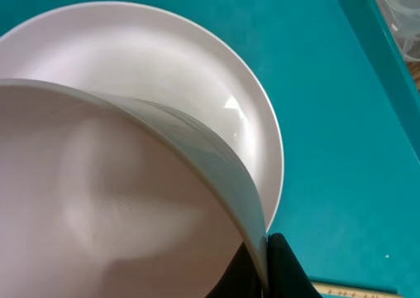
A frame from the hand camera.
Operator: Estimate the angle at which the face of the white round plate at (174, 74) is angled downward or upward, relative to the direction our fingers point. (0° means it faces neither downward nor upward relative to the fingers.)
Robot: up by 17 deg
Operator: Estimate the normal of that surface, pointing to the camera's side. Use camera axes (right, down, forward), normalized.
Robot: x=-0.02, y=0.15, z=-0.99
